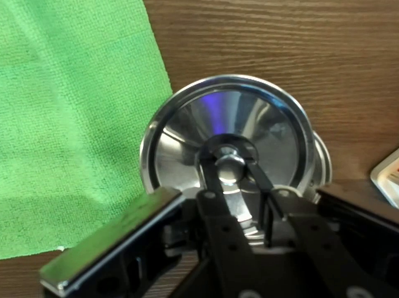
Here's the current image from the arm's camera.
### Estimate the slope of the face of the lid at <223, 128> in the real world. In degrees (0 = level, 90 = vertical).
5 degrees

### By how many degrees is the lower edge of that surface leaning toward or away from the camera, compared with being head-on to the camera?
Away by 16 degrees

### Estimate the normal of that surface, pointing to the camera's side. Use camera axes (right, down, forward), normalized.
x=0.05, y=0.34, z=-0.94

